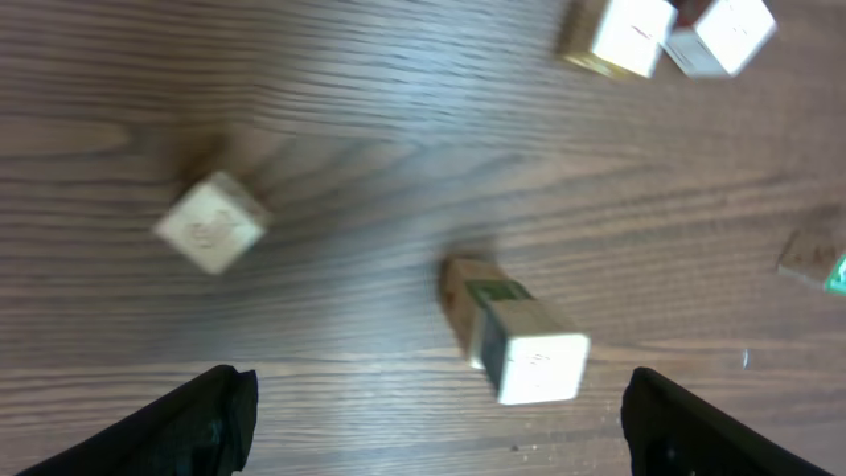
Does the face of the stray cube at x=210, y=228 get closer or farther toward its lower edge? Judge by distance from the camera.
farther

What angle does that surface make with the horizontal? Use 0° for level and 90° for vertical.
1 degree

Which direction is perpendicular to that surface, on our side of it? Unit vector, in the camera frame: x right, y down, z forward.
x=0.19, y=0.33, z=-0.92

